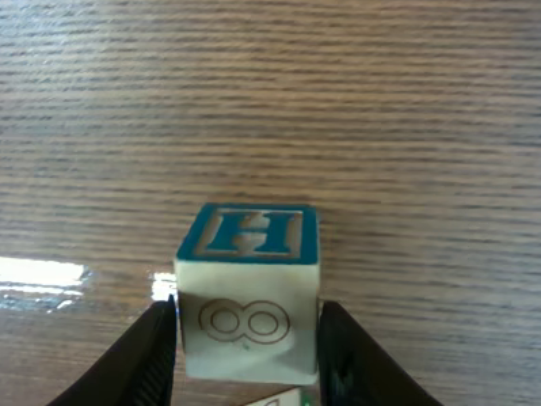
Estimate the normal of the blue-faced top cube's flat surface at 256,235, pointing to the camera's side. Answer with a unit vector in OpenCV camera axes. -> x=0.01, y=-0.91, z=-0.41
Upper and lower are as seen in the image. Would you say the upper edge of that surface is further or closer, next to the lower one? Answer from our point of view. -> Further
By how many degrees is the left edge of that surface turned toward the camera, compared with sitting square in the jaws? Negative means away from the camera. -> -1
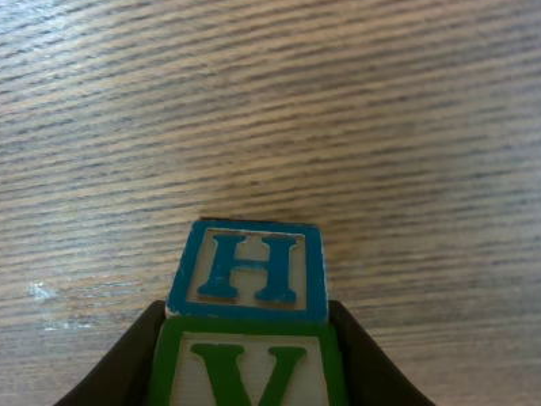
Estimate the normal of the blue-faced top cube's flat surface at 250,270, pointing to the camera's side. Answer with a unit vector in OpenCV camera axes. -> x=0.03, y=-0.86, z=-0.51
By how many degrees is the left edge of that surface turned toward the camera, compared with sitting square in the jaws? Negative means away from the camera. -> 0
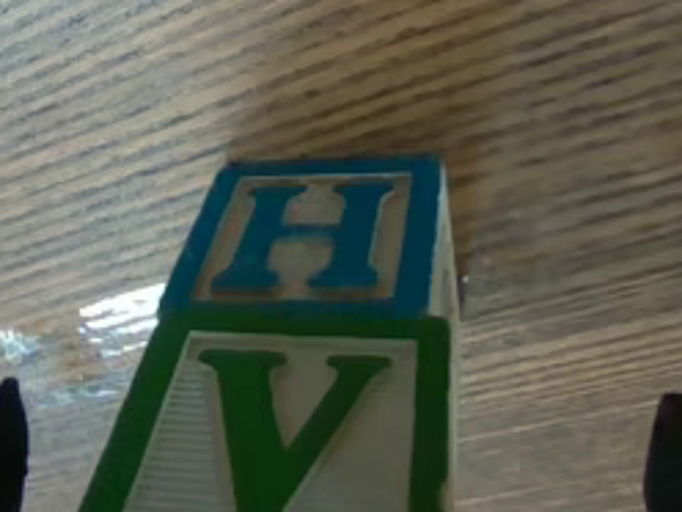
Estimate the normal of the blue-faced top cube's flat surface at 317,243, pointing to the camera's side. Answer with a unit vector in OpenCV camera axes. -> x=-0.12, y=-0.77, z=-0.63
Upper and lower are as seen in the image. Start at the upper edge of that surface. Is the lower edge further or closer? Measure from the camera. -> Closer
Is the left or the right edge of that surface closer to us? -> The right edge
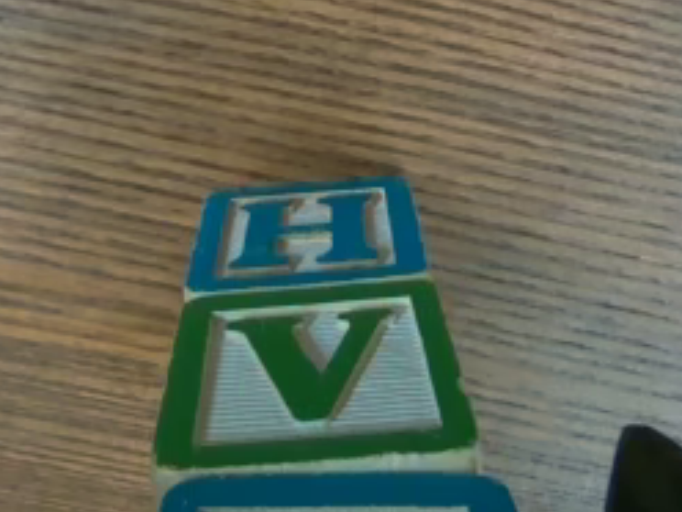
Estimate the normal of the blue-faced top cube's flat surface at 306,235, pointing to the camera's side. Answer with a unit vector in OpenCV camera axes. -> x=-0.12, y=-0.86, z=-0.50
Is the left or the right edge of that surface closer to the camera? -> The right edge
